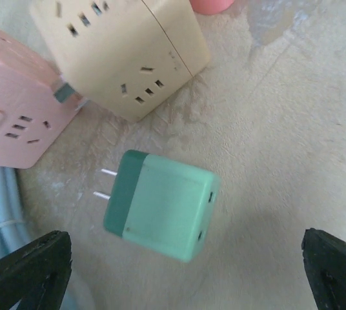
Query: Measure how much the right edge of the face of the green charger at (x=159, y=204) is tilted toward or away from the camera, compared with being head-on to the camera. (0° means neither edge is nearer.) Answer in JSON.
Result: {"direction": "toward", "degrees": 20}
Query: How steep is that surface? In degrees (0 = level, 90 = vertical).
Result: 4 degrees
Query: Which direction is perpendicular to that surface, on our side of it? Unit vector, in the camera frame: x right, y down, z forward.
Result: [-0.29, -0.13, -0.95]
